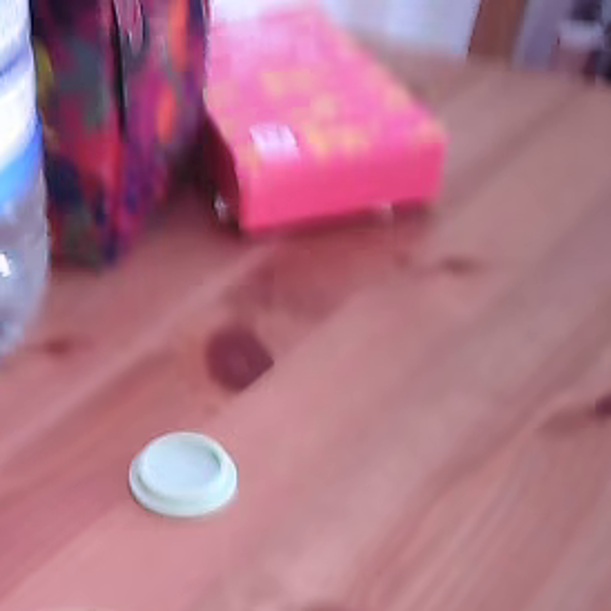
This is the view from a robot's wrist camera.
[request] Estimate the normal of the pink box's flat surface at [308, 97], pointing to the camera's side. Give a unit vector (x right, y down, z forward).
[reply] [0.07, -0.82, -0.56]
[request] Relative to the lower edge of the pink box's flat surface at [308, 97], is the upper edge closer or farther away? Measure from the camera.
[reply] Farther away.
